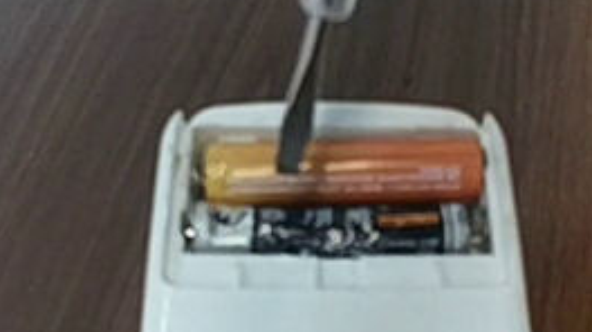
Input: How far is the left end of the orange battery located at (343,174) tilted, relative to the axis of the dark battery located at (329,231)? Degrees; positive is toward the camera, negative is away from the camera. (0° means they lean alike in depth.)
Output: -1
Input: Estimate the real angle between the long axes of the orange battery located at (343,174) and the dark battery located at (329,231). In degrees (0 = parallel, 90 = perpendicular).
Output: 3 degrees
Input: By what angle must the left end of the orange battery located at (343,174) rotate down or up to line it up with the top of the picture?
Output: Turn it 2 degrees up
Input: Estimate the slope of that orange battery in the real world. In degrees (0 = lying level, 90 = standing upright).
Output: 27 degrees
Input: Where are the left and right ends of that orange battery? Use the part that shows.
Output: (202,180) and (483,168)
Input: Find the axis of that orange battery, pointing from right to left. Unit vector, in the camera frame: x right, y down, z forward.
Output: x=-1.00, y=0.04, z=0.02
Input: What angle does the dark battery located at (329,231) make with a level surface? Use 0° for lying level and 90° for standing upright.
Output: 30 degrees
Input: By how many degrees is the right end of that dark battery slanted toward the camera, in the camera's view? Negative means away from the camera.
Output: -2
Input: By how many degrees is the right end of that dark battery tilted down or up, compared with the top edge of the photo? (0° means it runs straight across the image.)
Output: 1 degree down
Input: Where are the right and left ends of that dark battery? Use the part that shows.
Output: (472,231) and (187,229)
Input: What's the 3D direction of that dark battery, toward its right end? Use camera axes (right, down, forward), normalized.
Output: x=1.00, y=0.01, z=0.00
